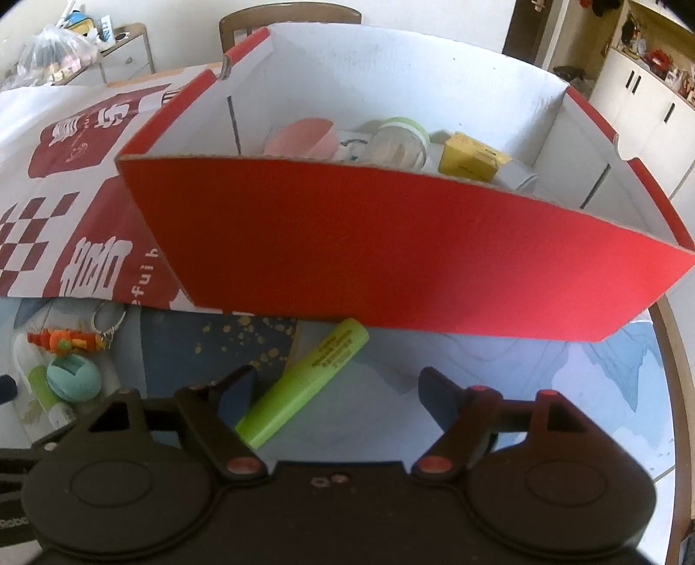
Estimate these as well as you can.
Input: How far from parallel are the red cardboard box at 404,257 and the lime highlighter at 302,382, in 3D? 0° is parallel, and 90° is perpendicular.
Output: 52°
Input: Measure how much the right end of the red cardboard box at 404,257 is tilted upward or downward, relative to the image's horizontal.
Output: 9° down
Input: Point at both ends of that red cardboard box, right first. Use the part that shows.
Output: 687,316 and 109,226
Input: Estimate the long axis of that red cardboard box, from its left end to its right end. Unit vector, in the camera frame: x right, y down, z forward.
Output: (0.99, 0.13, 0.05)
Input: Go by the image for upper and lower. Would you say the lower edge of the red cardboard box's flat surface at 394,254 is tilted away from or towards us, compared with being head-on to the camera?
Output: away
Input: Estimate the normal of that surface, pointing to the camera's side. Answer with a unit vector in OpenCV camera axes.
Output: (-0.09, 0.86, -0.50)
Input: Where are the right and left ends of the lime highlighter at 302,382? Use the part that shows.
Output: 362,324 and 241,439
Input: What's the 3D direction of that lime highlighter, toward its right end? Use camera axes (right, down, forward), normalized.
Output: (0.69, -0.62, 0.38)
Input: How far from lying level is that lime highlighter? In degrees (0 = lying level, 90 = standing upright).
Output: 5°
